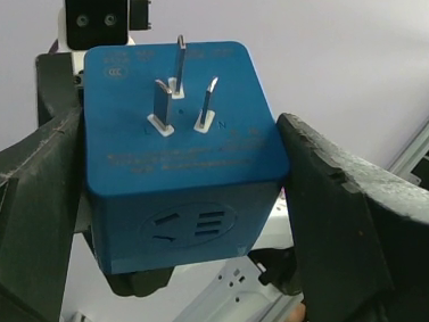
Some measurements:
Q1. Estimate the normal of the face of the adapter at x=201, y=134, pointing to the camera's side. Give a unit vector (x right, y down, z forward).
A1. (0.16, -0.49, -0.86)

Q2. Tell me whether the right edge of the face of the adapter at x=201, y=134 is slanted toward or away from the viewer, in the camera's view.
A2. away from the viewer

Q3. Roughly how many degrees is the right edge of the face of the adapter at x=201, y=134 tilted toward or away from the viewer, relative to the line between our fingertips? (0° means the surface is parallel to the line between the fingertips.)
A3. away from the viewer by 6°

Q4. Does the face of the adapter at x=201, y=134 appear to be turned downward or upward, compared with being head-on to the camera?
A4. upward

